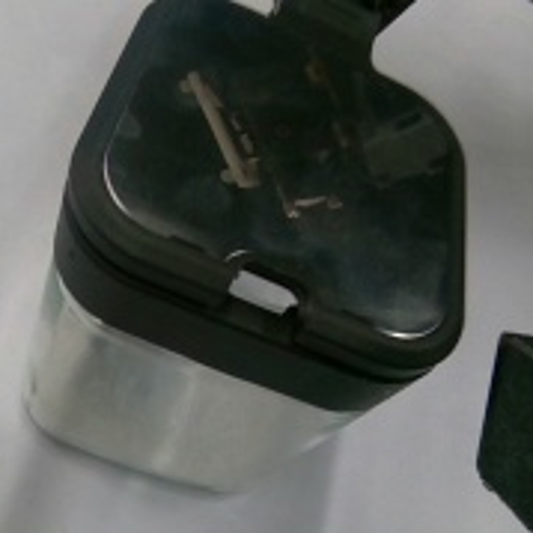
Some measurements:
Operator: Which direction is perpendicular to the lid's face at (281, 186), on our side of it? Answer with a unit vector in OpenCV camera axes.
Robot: (0.39, -0.52, -0.76)
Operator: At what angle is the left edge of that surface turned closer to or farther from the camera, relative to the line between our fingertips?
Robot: 15° closer
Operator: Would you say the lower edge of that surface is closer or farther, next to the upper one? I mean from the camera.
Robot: Closer
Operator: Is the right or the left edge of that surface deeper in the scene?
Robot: Right
